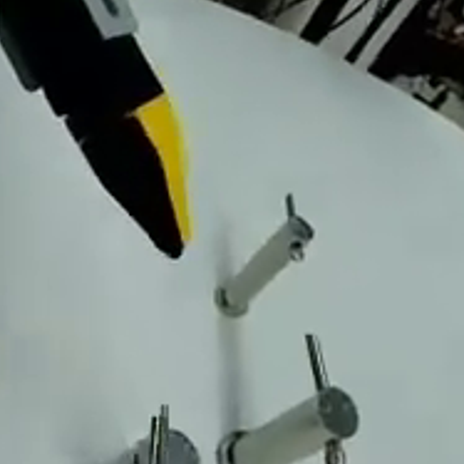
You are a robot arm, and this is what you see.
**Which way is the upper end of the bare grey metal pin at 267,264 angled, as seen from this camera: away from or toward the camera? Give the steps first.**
Ends: upper 312,217; lower 221,310
Axis, lower to upper (right, down, forward): x=0.49, y=-0.59, z=-0.64
Result: Toward.

